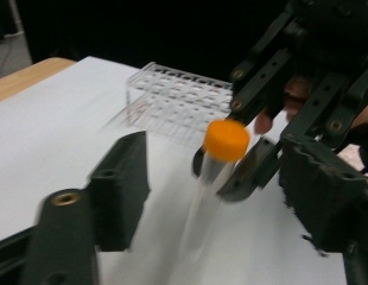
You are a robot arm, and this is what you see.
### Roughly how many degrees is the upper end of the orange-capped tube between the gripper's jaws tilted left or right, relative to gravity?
right by 3 degrees

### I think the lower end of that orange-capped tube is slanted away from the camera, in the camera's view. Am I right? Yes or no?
yes

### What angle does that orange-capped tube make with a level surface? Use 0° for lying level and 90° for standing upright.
86 degrees

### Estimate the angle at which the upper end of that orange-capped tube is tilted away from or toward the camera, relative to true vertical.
away by 2 degrees

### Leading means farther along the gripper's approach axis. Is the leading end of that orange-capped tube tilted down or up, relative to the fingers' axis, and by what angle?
down by 72 degrees

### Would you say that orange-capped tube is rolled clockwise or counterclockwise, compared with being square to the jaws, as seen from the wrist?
clockwise

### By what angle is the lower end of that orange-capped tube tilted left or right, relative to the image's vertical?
left by 18 degrees

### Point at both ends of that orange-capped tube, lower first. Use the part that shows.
(186, 259) and (232, 119)

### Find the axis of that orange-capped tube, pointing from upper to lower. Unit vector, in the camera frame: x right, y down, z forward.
(-0.16, 0.79, 0.59)

